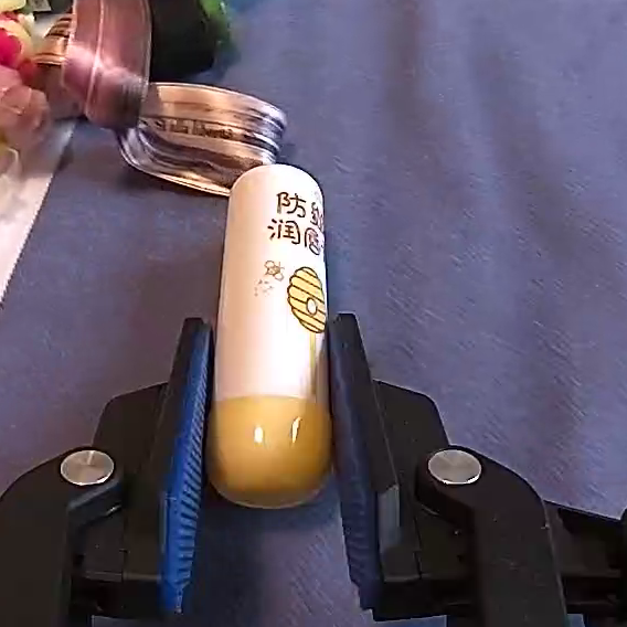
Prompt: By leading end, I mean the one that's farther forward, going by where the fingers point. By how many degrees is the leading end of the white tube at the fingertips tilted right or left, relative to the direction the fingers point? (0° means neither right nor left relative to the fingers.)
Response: 1° right

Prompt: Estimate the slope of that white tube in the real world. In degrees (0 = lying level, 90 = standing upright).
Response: 0°

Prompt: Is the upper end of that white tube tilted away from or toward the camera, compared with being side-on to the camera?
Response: Away

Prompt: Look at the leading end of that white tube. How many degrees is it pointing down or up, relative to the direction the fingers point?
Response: 31° up

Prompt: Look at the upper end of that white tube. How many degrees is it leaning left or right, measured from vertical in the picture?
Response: 1° right

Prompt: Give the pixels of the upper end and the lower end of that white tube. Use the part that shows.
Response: [275, 166] and [272, 507]

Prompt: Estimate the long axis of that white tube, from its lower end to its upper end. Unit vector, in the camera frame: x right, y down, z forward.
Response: x=-0.03, y=-0.84, z=0.54

